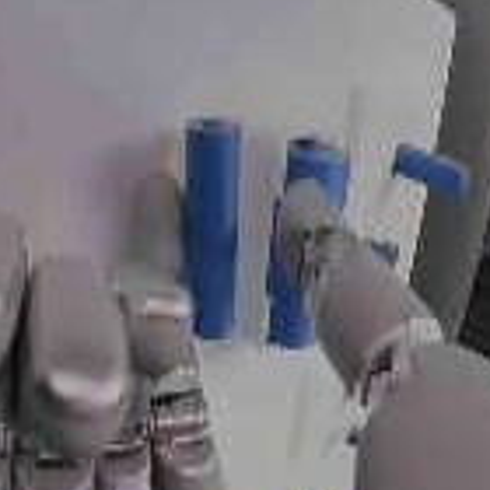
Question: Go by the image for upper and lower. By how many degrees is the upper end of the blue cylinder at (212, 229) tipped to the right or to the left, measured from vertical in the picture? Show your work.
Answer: Ends: upper (208, 120); lower (218, 338)
Result: 3 deg left.

